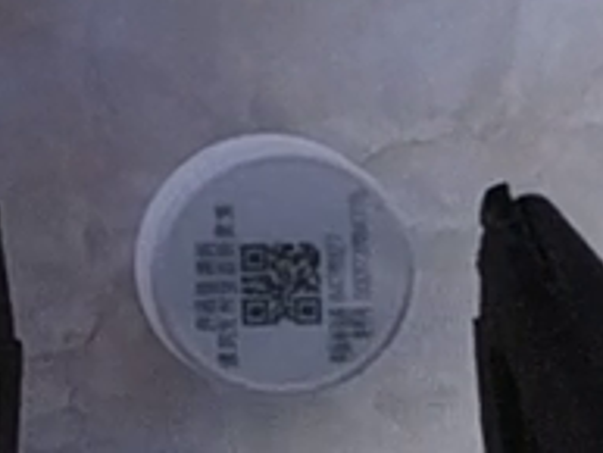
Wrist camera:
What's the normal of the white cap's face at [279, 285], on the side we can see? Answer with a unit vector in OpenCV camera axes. [0.05, 0.11, -0.99]
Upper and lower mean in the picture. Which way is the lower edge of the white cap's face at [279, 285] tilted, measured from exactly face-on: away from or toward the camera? Away.
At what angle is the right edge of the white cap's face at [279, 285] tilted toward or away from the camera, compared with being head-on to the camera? 2 degrees away.
